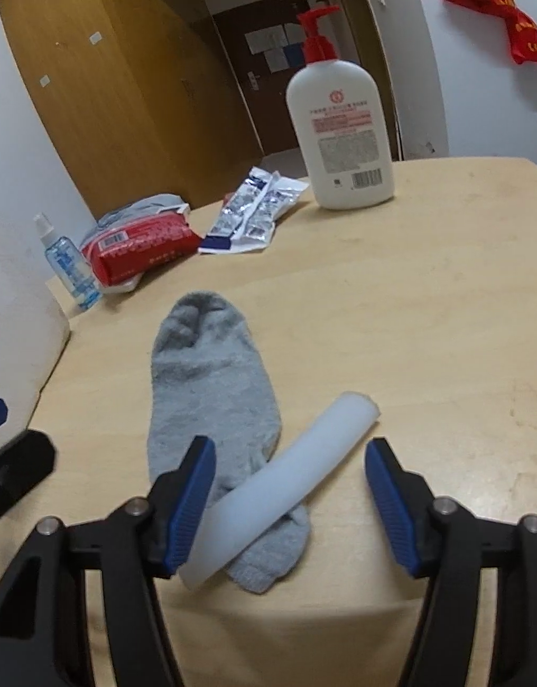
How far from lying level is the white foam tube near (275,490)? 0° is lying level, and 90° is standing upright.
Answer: 11 deg.
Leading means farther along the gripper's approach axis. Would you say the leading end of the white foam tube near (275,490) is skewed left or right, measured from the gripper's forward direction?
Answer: Right.
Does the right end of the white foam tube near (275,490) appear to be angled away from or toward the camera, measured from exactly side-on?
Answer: Away from the camera.
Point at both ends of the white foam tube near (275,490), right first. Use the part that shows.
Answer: (369,398) and (175,574)
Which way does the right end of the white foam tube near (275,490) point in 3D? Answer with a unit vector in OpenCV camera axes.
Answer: x=0.73, y=-0.52, z=0.44
